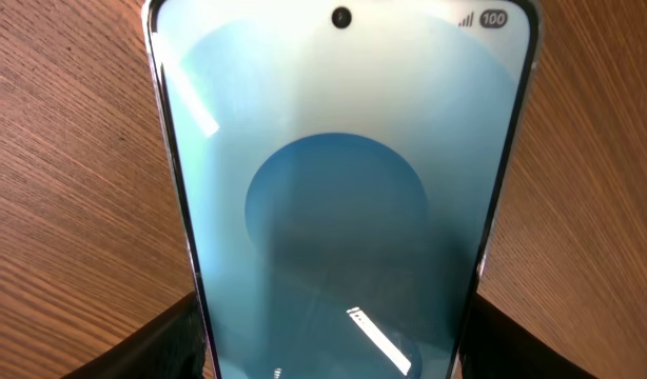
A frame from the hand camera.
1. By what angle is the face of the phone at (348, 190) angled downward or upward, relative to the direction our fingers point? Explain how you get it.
Normal (right, down, forward): x=-0.07, y=0.39, z=-0.92
Fingers: x=0.04, y=-0.44, z=0.90
Result: 3 degrees upward.
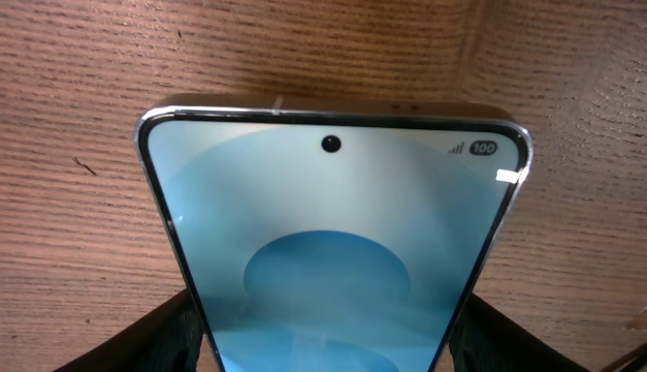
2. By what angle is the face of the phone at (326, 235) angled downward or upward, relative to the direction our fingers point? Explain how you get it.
Normal (right, down, forward): x=-0.03, y=0.54, z=-0.84
Fingers: x=0.02, y=-0.44, z=0.90
Result: 7 degrees downward.
